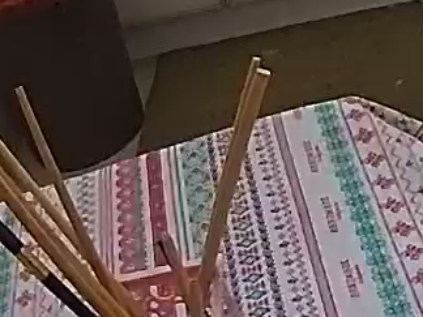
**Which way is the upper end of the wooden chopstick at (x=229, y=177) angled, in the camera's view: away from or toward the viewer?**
Toward

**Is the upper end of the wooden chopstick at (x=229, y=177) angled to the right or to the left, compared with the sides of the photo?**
Right

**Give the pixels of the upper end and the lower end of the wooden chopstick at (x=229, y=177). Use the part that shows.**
(x=262, y=59) and (x=200, y=296)

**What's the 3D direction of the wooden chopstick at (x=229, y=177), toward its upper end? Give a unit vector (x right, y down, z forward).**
(0.24, -0.89, -0.39)

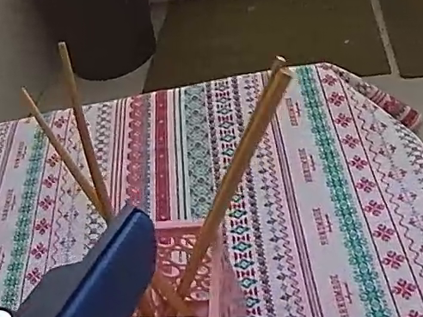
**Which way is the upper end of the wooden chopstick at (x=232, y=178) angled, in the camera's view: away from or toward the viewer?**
Toward

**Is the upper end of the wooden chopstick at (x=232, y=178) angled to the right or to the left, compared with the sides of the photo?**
Right

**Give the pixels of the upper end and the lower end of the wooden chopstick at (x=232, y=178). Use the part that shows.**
(x=288, y=60) and (x=180, y=295)

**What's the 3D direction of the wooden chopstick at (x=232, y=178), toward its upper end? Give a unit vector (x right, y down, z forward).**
(0.35, -0.79, -0.51)

